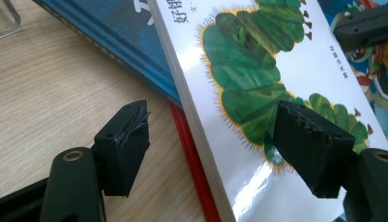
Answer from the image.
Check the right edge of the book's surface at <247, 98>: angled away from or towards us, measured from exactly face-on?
away from us
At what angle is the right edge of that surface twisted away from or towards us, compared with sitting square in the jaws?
19° away from us
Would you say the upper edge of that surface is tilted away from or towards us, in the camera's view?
away from us
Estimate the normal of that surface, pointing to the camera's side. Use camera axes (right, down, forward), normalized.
x=0.33, y=-0.24, z=-0.91
